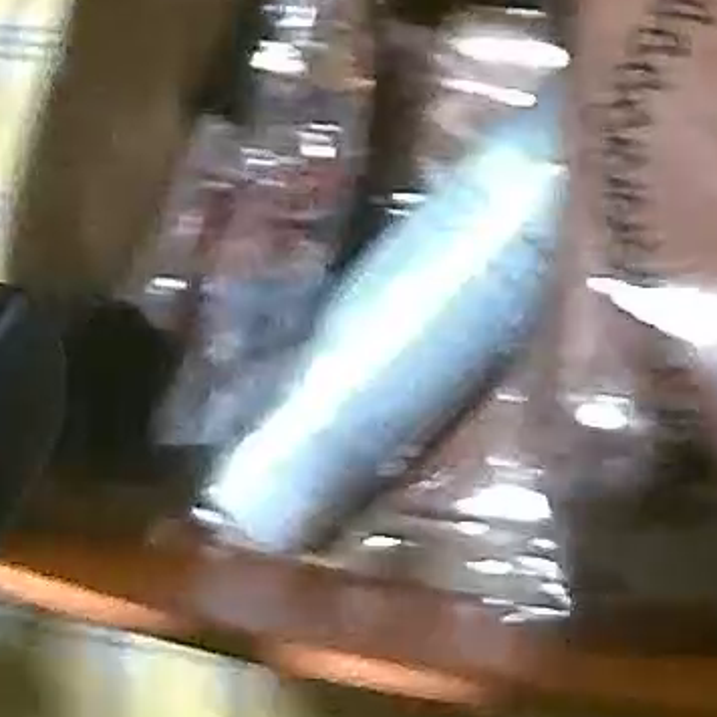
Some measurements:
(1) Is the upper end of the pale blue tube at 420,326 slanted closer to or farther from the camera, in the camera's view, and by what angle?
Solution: 0 degrees
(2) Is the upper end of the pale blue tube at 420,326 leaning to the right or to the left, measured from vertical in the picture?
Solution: to the right
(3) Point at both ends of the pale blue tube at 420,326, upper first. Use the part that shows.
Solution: 586,86 and 251,562
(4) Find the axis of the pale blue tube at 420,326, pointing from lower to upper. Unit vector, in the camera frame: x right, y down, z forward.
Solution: x=0.57, y=-0.82, z=-0.05
